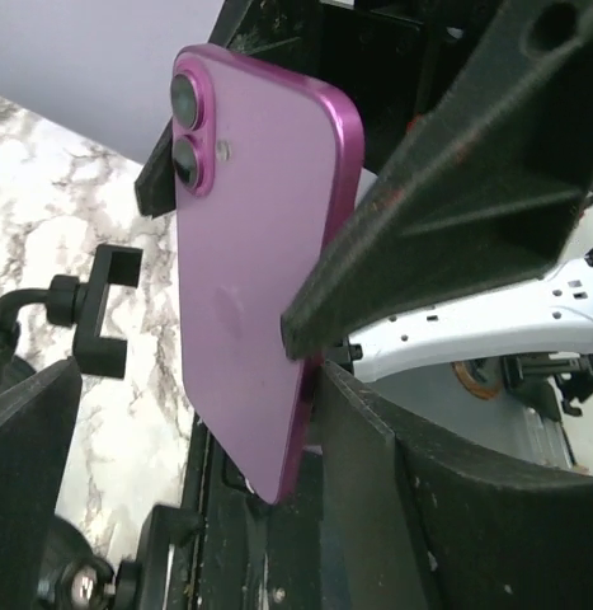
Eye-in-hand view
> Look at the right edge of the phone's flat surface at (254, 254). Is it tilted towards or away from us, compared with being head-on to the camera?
Towards us.
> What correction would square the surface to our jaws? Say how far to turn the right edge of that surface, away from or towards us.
Turn it away from us by 58 degrees.
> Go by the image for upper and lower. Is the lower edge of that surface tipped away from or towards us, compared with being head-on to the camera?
Away from us.
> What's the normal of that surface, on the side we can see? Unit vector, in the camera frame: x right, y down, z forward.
x=-0.77, y=0.31, z=-0.56
